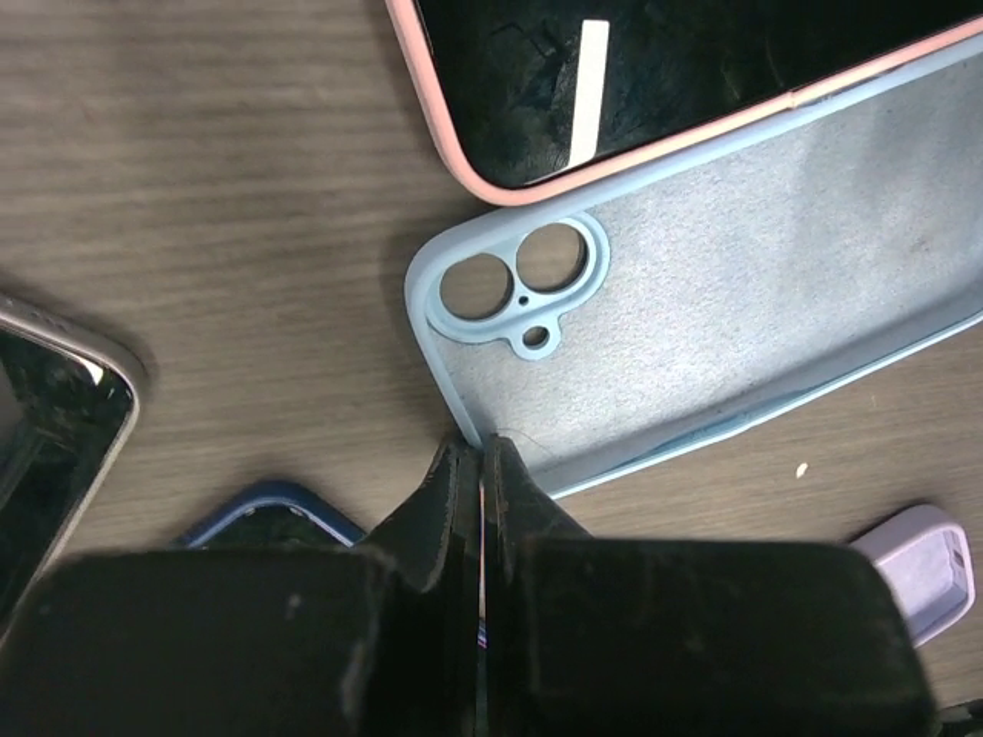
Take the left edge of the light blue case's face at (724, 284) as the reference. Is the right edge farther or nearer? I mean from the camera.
farther
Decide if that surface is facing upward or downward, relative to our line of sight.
down
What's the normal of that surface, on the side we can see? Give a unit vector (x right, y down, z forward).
x=0.21, y=0.52, z=-0.83
